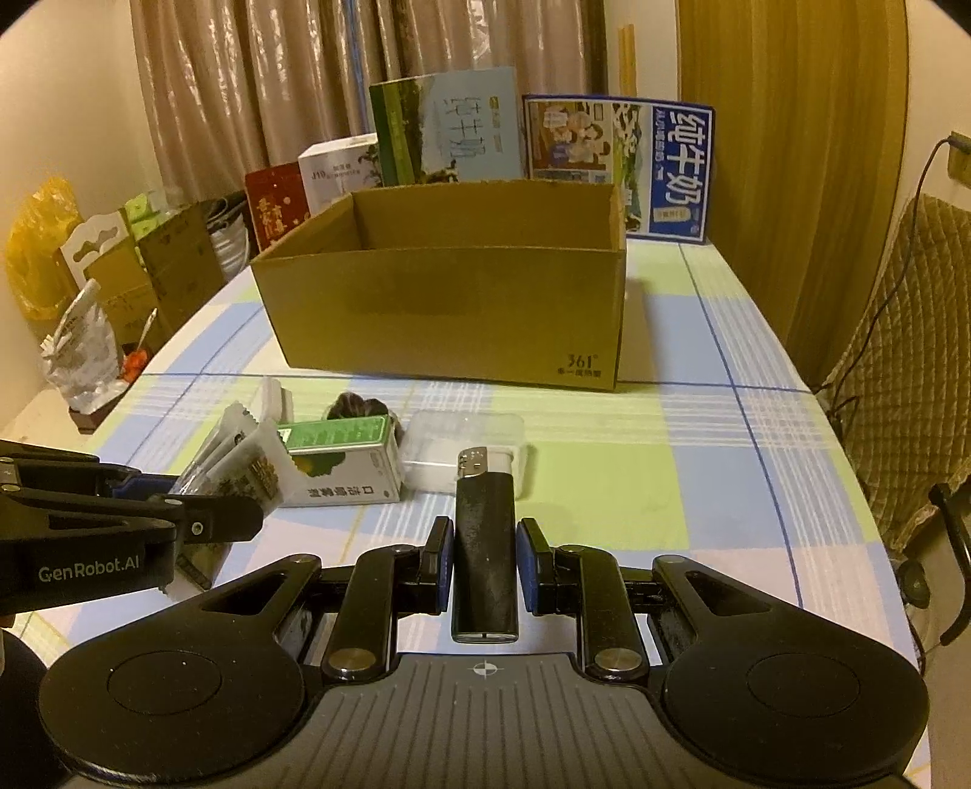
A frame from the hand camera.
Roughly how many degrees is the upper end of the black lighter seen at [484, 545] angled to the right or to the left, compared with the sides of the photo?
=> 2° left
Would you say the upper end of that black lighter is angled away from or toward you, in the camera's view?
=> away
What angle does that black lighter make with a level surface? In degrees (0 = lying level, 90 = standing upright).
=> 2°
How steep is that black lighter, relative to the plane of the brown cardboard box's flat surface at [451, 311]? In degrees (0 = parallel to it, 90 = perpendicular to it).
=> 75°
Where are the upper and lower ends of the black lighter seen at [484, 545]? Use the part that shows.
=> [481, 447] and [487, 642]
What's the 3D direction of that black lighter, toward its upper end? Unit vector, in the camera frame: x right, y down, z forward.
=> (-0.03, -0.66, 0.75)
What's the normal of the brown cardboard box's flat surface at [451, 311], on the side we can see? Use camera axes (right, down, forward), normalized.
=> (-0.22, 0.65, -0.72)
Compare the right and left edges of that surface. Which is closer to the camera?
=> right
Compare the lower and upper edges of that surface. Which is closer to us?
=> upper
